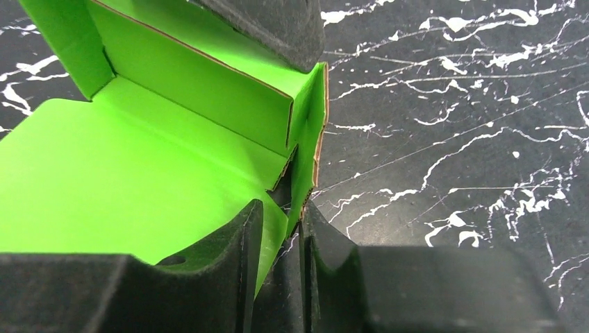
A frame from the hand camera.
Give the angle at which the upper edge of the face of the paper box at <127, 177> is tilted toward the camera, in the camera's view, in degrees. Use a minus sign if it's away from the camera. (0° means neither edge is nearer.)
-22
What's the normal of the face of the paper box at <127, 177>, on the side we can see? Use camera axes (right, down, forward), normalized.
(0.13, -0.38, -0.92)
